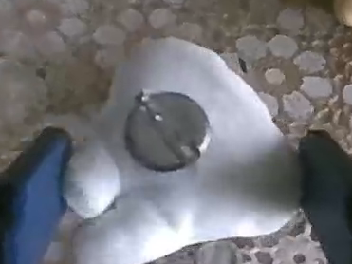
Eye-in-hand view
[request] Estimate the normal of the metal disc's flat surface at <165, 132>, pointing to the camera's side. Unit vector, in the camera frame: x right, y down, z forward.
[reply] x=0.05, y=-0.45, z=-0.89
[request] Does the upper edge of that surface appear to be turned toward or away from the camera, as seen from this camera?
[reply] Away from the camera.
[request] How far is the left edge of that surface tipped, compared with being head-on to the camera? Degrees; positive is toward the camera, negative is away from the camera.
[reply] 2
